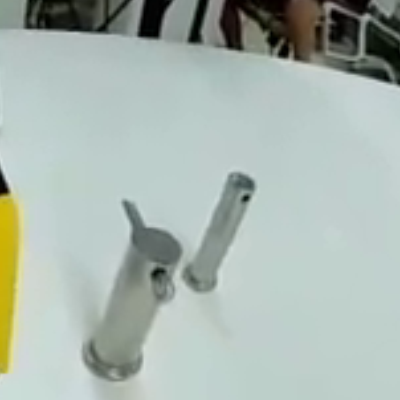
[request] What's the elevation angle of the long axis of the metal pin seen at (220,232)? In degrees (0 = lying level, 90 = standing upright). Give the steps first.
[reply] Ends: lower (194,289); upper (245,174)
Axis, upper to lower (right, down, forward): x=-0.32, y=0.79, z=0.52
Up: x=0.32, y=-0.79, z=-0.52
Result: 90°.
